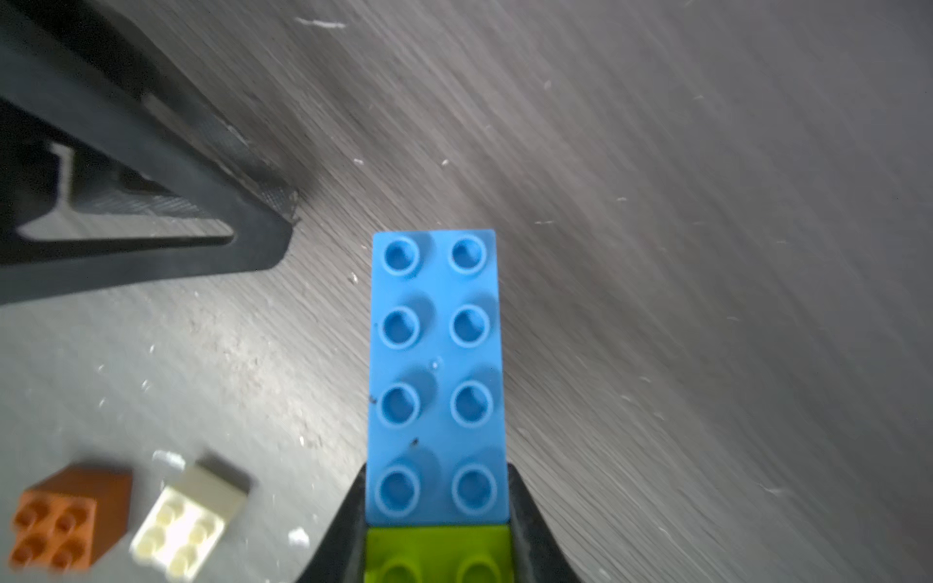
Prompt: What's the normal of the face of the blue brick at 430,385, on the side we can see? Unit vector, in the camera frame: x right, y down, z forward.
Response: x=0.00, y=-0.24, z=-0.97

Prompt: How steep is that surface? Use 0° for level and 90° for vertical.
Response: 19 deg

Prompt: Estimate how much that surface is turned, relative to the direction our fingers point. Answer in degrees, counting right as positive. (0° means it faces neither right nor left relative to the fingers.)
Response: -2

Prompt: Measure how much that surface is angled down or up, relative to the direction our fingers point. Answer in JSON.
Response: {"direction": "up", "degrees": 40}

